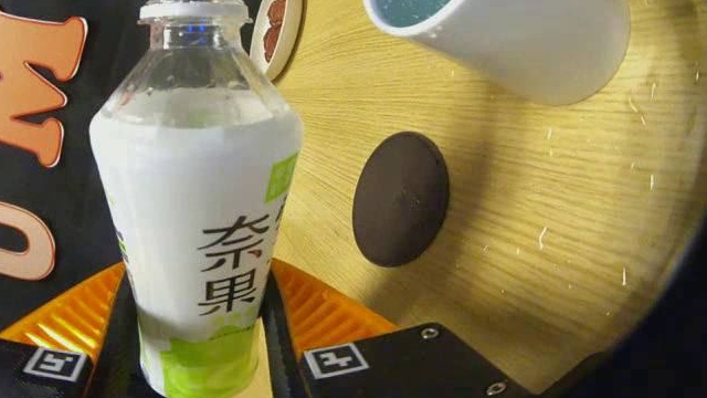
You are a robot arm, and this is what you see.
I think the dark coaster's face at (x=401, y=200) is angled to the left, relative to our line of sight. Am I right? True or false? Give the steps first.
Normal (right, down, forward): (-0.77, -0.08, -0.64)
Result: True
